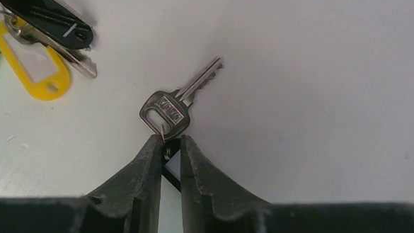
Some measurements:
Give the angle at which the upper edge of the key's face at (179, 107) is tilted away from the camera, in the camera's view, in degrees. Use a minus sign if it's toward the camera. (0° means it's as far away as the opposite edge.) 7
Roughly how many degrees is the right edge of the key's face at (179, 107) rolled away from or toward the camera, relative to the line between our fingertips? away from the camera by 1°
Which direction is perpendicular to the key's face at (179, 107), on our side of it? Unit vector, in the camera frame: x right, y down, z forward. x=0.14, y=-0.09, z=-0.99
